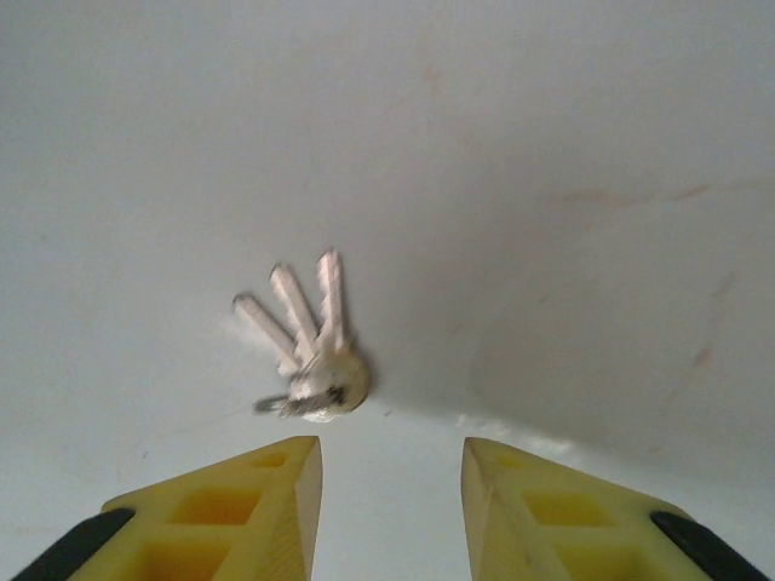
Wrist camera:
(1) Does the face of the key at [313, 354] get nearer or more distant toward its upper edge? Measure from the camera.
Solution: nearer
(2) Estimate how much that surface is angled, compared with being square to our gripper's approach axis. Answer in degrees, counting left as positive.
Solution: 15
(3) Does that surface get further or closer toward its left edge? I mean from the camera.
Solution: further
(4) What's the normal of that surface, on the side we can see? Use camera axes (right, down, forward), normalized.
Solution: [-0.26, 0.22, -0.94]
